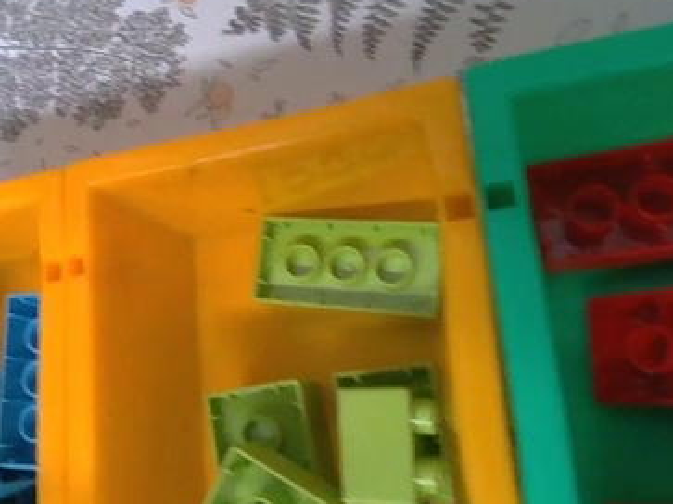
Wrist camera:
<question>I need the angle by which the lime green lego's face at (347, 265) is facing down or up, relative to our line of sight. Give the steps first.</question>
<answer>Normal (right, down, forward): (-0.26, -0.15, -0.95)
Result: 8 deg up</answer>
